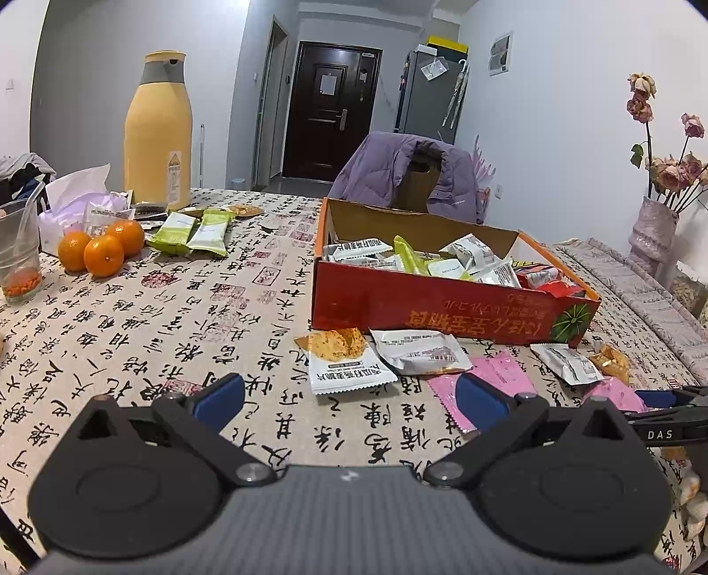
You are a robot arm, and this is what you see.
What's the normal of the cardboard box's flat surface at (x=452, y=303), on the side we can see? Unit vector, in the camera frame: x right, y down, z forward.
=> x=0.04, y=0.52, z=-0.85
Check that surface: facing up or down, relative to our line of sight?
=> Down
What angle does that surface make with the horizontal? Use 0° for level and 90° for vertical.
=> 88°
